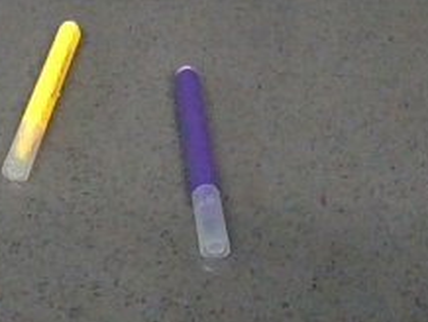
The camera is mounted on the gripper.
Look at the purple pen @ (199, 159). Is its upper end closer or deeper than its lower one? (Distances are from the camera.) deeper
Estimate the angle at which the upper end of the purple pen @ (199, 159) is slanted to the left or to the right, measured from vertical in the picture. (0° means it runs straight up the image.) to the left by 9 deg
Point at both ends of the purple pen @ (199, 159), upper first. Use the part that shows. (184, 67) and (215, 258)
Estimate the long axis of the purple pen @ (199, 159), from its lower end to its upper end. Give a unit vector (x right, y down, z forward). (-0.13, -0.75, 0.65)
